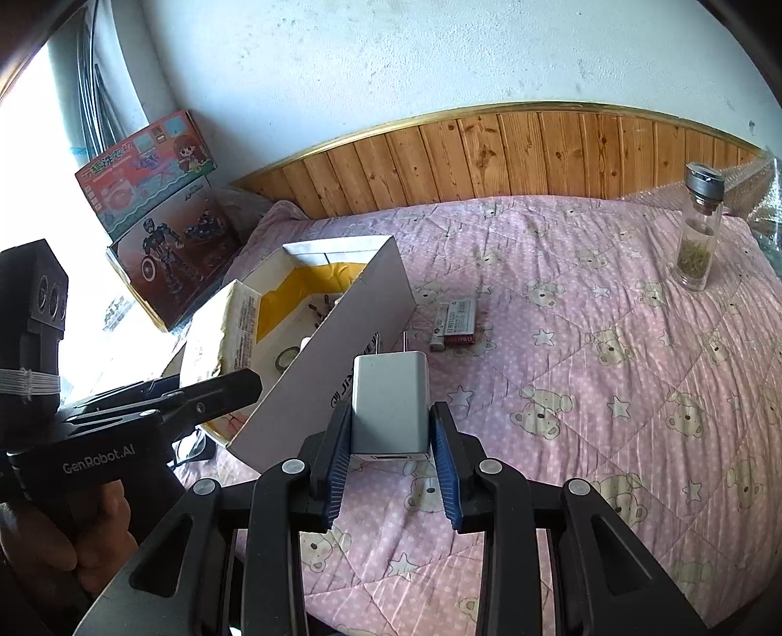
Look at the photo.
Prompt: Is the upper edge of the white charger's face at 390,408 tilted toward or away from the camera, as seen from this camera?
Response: away

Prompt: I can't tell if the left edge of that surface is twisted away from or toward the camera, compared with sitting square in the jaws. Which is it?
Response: away

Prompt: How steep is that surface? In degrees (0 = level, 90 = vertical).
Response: 19 degrees

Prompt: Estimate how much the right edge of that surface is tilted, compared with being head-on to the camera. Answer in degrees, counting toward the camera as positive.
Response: 11

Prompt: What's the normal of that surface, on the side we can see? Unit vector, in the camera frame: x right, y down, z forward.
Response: [-0.18, -0.50, -0.85]

